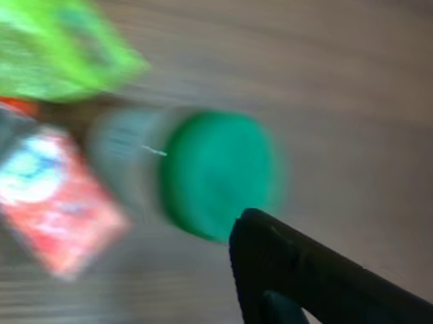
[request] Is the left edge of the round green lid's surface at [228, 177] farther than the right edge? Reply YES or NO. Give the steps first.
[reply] Normal (right, down, forward): x=0.70, y=0.12, z=-0.71
Result: NO
